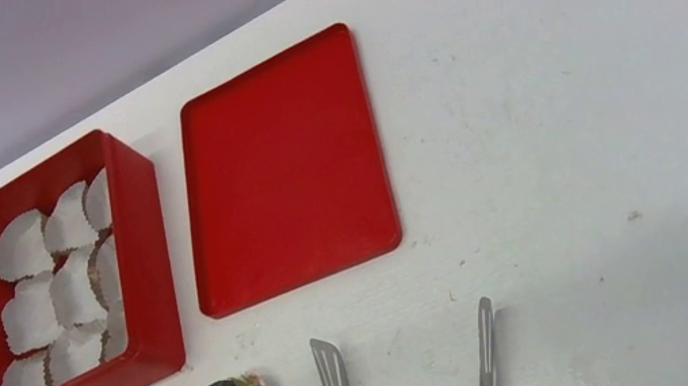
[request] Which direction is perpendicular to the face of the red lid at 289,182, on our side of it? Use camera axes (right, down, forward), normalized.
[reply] x=-0.45, y=-0.43, z=-0.78
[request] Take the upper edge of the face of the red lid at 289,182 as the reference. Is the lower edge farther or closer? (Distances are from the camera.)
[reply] closer
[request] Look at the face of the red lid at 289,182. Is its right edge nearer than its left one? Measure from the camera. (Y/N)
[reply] Y
